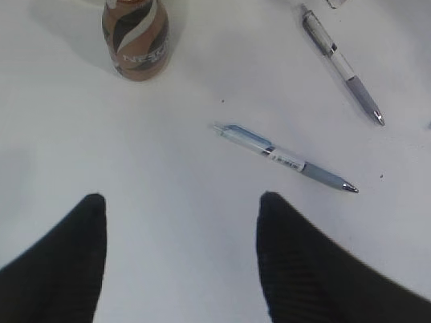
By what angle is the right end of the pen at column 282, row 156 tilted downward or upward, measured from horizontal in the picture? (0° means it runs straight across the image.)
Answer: down by 26 degrees
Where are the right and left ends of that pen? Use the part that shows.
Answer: column 357, row 193 and column 214, row 123
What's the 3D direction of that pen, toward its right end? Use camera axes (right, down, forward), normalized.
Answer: x=0.90, y=0.44, z=0.04
